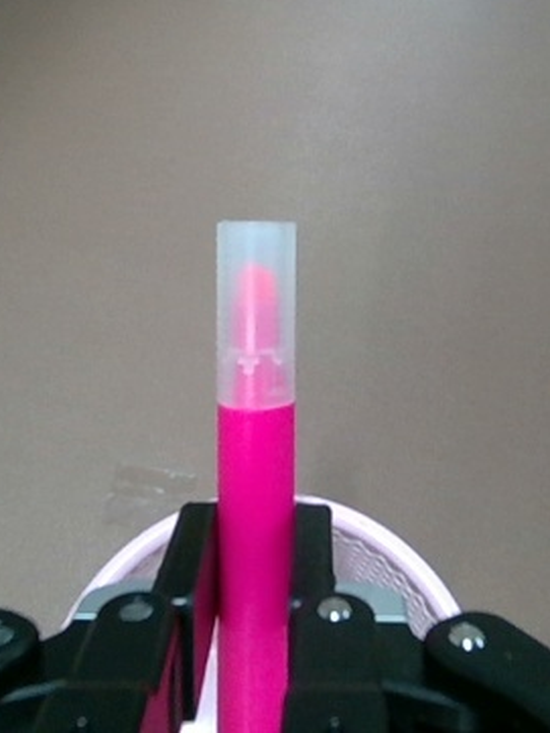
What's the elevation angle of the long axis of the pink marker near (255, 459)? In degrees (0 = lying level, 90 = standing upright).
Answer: 35°
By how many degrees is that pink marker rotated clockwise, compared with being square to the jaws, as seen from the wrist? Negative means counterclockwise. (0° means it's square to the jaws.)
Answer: 1
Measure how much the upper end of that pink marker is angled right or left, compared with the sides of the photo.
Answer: right by 1°
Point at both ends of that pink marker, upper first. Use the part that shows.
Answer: (257, 222) and (252, 732)
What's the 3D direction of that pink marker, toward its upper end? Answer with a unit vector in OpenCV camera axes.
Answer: [0.01, -1.00, -0.04]
